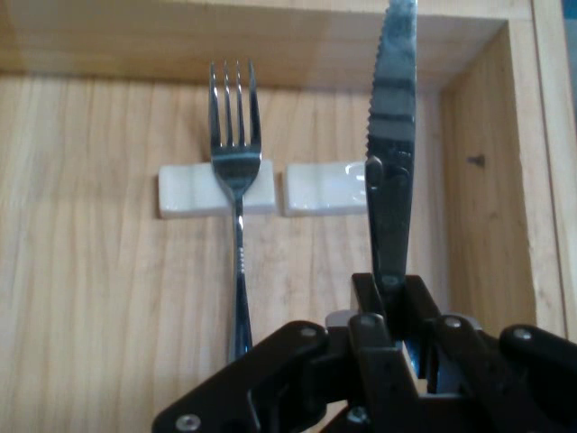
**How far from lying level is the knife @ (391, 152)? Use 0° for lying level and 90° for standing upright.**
25 deg.

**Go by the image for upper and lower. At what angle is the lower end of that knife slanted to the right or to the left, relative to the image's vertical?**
2 deg left.

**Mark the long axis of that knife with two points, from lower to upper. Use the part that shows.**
(387, 294) and (397, 0)

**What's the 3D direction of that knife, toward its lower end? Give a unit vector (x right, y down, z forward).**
x=0.00, y=0.99, z=0.17

